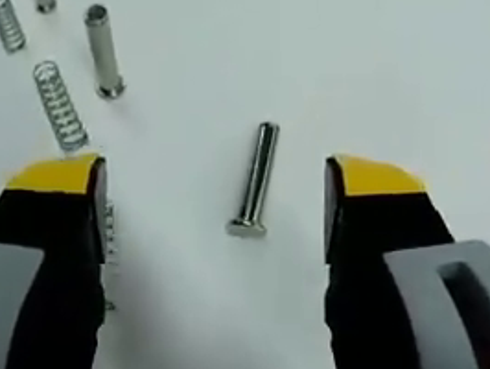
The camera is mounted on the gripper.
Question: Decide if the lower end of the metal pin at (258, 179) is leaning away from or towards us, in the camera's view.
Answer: towards

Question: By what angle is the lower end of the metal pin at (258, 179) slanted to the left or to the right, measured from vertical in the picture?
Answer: left by 12°

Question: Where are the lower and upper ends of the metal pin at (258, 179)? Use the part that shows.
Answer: (244, 236) and (269, 122)

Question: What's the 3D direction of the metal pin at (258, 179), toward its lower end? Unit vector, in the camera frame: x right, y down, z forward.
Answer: [-0.20, 0.88, -0.42]

